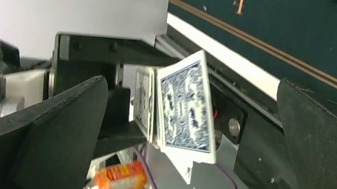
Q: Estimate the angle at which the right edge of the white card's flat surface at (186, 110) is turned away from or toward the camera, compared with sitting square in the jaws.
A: toward by 58 deg
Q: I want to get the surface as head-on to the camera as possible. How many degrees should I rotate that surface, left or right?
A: turn it right by 60 deg
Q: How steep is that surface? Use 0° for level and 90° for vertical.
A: 4 deg
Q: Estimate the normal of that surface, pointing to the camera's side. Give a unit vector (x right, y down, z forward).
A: (-0.89, 0.06, -0.45)
